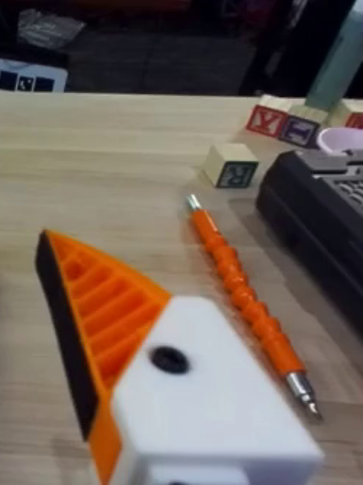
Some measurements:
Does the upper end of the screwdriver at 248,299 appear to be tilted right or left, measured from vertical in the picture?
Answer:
Left.
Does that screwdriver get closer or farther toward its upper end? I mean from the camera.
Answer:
Farther.
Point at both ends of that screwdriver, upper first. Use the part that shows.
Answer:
186,196 and 320,420
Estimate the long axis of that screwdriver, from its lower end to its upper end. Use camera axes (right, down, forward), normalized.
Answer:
x=-0.30, y=-0.66, z=0.68
